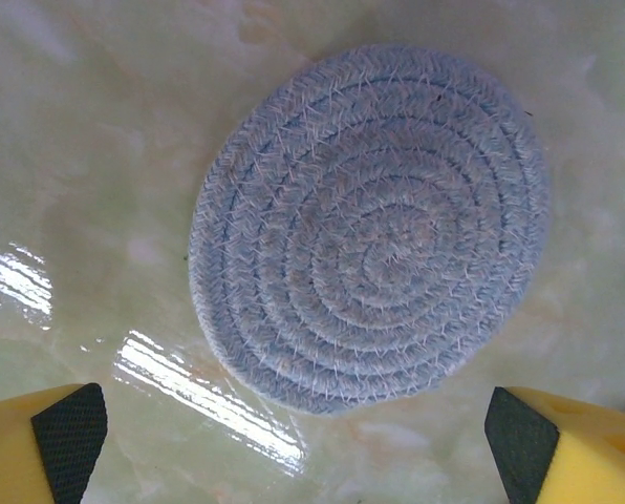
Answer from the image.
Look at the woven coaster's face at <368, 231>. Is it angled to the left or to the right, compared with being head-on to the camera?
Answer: to the right
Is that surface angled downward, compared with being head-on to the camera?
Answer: yes
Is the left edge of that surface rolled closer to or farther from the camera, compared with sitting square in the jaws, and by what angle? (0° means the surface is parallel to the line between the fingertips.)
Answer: closer to the camera by 13°
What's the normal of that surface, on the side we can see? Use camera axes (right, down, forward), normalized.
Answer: (0.26, 0.32, -0.91)
